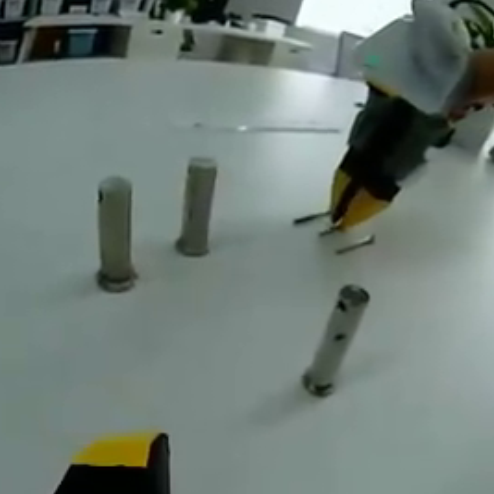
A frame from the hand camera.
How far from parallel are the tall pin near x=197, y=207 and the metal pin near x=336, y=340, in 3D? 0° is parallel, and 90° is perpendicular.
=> 2 deg.
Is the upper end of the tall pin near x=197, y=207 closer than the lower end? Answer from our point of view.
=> Yes.
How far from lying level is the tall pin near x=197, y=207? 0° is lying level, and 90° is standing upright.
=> 88 deg.
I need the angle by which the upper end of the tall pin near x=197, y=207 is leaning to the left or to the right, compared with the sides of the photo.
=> 6 deg right.
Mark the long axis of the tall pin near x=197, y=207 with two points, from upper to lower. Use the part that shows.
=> x=203, y=157 and x=193, y=256
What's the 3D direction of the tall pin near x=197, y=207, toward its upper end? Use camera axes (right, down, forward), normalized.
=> (0.14, -0.84, -0.53)
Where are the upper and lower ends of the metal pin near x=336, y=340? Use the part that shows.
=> x=358, y=286 and x=314, y=394
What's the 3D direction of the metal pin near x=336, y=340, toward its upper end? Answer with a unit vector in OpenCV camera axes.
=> (0.16, -0.83, -0.54)
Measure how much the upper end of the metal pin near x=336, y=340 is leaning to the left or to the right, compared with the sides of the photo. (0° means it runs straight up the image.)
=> 22 deg right.
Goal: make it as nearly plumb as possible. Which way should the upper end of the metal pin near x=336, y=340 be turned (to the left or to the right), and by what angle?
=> 0 deg.
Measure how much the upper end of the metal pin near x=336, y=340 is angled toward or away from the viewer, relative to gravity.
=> 1 deg away.
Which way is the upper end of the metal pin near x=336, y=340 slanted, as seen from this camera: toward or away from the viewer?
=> Toward.
